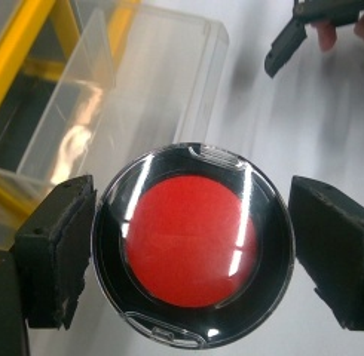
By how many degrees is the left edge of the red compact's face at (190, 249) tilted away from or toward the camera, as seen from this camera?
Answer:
Toward by 5 deg
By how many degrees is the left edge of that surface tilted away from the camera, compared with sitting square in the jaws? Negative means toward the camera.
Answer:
0
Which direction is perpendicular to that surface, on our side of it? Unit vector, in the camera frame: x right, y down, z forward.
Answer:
(0.06, -0.29, -0.96)
